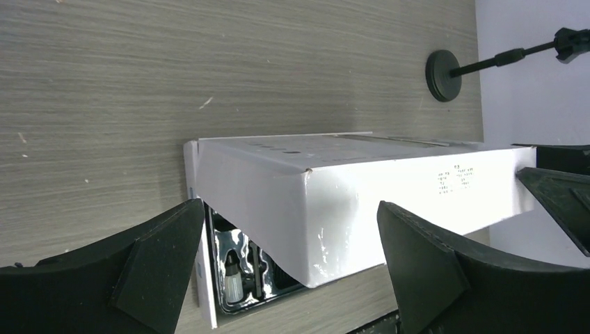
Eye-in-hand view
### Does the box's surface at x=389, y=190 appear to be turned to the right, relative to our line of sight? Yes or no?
yes

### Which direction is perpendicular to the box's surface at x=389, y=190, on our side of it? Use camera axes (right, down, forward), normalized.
(0.53, 0.01, -0.85)

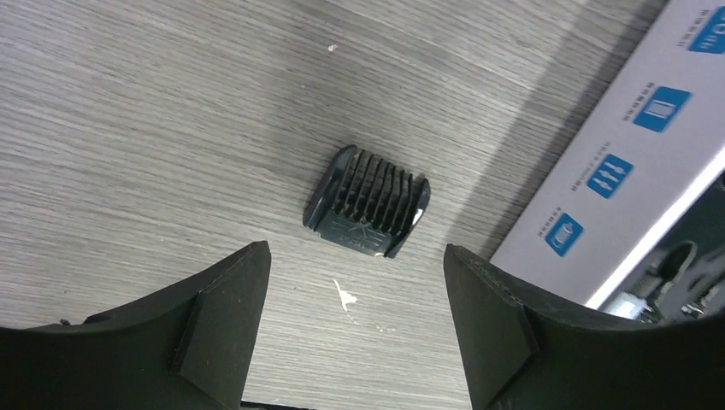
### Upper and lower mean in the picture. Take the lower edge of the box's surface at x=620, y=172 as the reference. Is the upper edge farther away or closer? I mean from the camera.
farther away

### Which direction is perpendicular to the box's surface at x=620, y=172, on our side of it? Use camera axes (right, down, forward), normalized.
(-0.91, -0.31, -0.26)

